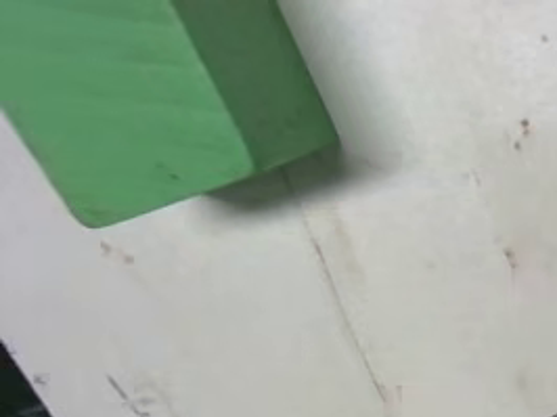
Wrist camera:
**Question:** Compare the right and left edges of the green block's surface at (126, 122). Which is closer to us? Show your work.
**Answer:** Normal (right, down, forward): (-0.34, 0.25, -0.91)
Result: The right edge.

